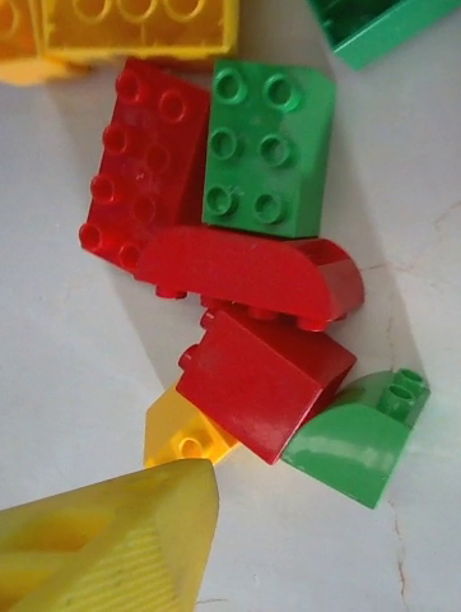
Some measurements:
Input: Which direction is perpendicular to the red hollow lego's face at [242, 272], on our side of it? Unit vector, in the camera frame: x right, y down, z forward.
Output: [-0.52, 0.17, -0.84]
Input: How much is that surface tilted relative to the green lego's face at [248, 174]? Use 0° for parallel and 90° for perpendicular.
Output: 1°
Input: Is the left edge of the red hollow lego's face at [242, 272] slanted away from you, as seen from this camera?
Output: yes
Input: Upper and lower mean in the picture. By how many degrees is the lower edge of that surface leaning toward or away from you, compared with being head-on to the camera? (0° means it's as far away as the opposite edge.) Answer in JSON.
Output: {"direction": "away", "degrees": 7}
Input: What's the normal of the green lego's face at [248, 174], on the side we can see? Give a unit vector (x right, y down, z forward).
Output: [-0.53, 0.18, -0.83]
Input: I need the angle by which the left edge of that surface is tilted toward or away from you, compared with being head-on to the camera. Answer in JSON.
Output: {"direction": "away", "degrees": 30}
